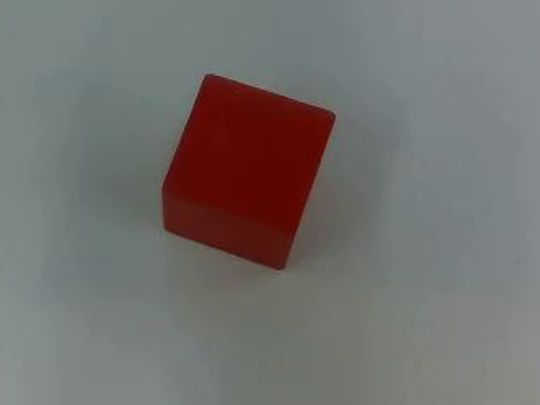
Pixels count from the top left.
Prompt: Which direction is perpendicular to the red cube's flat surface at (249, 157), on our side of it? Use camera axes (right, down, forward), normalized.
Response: (0.07, -0.33, -0.94)

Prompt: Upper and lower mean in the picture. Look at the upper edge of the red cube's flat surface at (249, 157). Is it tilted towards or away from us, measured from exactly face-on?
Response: away from us

